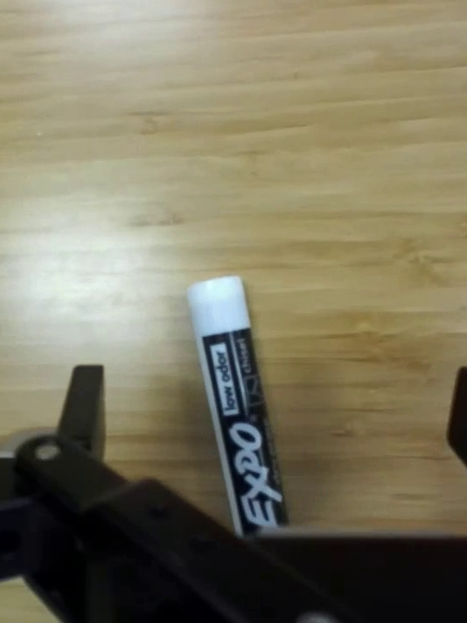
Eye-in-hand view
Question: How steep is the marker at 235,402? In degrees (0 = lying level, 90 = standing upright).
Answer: 1 degree.

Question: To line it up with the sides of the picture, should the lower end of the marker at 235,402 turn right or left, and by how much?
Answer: Turn it 11 degrees left.

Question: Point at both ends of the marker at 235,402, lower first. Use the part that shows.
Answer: 260,533 and 212,279

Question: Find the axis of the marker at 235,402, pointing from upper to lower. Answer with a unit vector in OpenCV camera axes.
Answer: (0.18, 0.98, -0.04)

